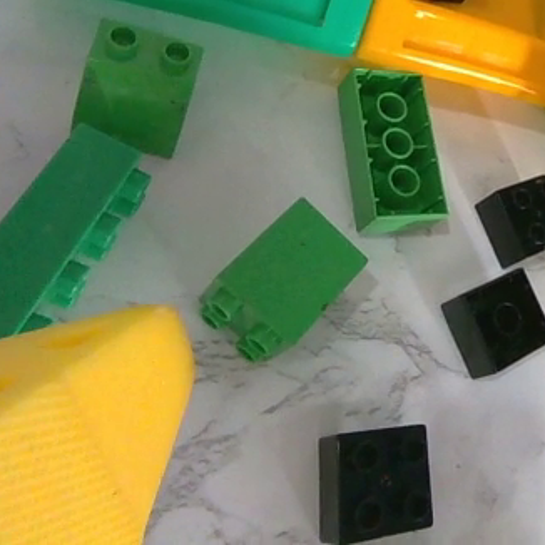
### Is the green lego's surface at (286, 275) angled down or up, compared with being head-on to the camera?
Up.

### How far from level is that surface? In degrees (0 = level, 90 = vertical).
1 degree.

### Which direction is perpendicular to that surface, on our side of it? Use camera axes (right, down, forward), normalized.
x=0.23, y=-0.24, z=-0.94

